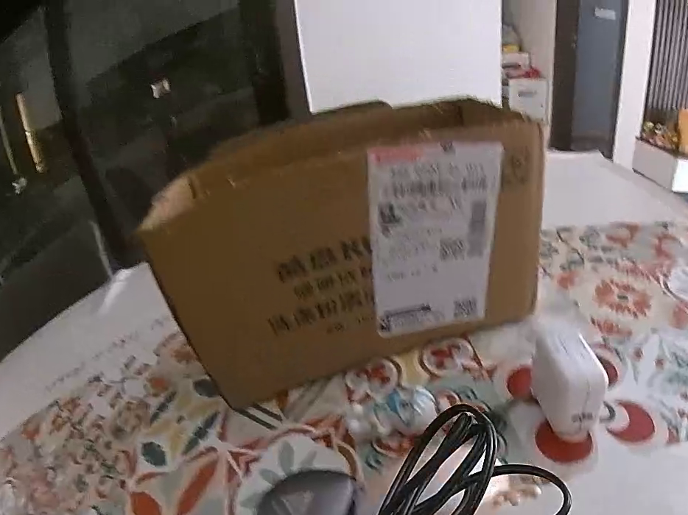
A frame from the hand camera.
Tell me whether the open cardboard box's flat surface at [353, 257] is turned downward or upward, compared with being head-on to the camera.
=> Down.
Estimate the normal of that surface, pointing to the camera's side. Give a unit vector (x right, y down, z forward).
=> [0.13, 0.42, -0.90]
